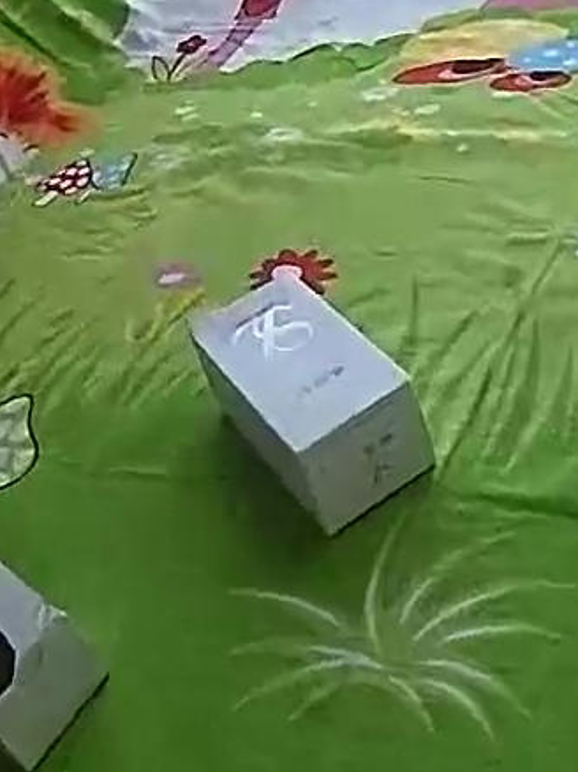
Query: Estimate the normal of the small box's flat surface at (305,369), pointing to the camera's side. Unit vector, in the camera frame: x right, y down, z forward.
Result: x=-0.30, y=-0.72, z=-0.62
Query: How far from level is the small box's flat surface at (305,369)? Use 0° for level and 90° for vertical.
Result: 1 degree
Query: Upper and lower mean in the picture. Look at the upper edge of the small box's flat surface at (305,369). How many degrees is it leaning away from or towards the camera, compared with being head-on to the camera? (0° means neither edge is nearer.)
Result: 50 degrees away
